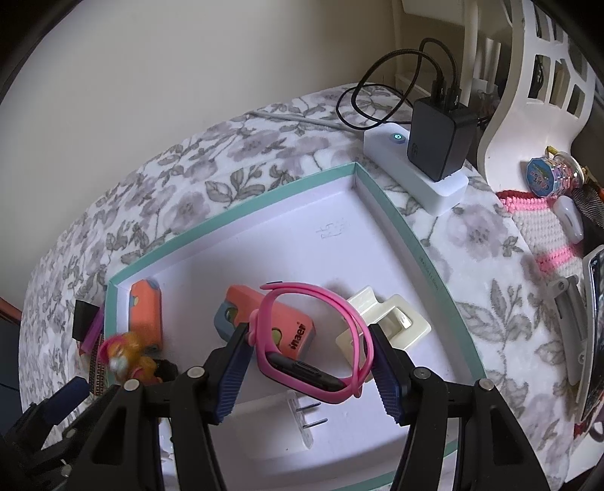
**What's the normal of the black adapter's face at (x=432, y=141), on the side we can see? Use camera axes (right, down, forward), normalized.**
(-0.84, 0.52, -0.12)

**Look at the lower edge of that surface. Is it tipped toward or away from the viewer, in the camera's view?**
Away

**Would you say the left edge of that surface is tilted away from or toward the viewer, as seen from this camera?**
Away

